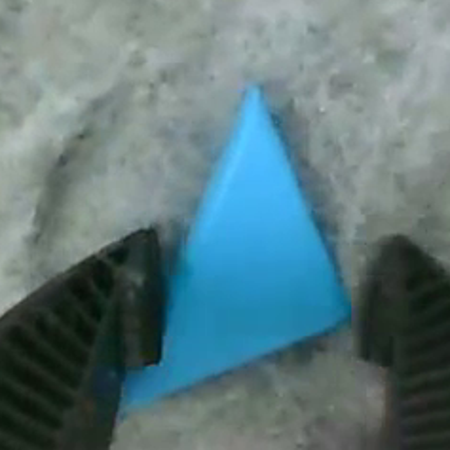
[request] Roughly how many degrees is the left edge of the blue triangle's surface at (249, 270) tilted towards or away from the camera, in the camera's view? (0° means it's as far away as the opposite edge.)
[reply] 6 degrees towards
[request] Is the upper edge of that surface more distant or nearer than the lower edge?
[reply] nearer
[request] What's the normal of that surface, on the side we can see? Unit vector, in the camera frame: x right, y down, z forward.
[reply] x=0.08, y=0.33, z=-0.94
